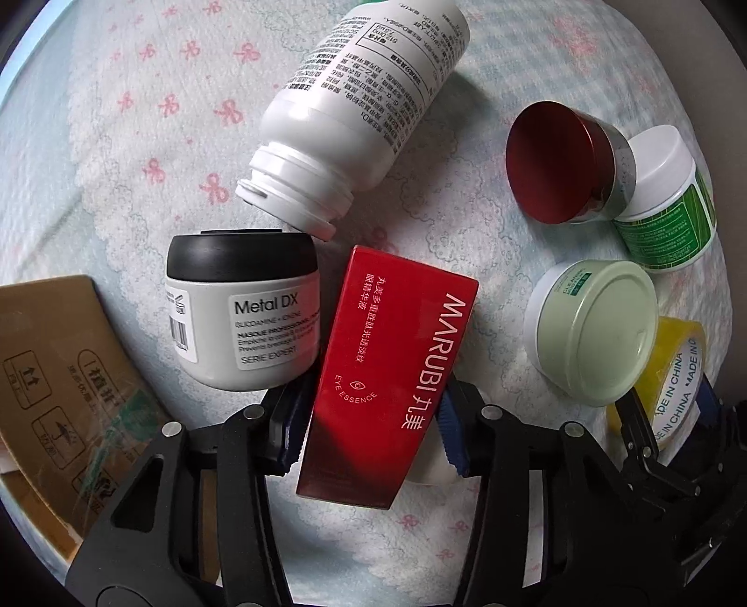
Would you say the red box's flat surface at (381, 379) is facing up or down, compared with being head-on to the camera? Down.
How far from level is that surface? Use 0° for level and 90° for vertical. 1°.
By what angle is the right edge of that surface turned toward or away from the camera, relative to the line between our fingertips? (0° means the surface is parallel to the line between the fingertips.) 3° away from the camera.
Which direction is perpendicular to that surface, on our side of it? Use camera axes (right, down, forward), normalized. [0.07, 0.19, -0.98]
